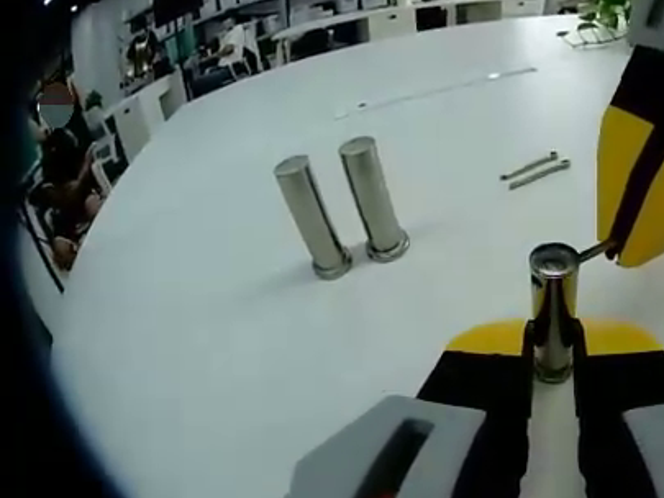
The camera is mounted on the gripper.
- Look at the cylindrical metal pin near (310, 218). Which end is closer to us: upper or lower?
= the upper end
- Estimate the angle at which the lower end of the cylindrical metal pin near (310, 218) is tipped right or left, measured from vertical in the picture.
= 24 degrees right
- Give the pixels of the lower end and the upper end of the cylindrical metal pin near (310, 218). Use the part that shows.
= (339, 276) and (286, 159)
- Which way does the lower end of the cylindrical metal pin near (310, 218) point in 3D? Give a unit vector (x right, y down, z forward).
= (0.37, 0.73, 0.58)
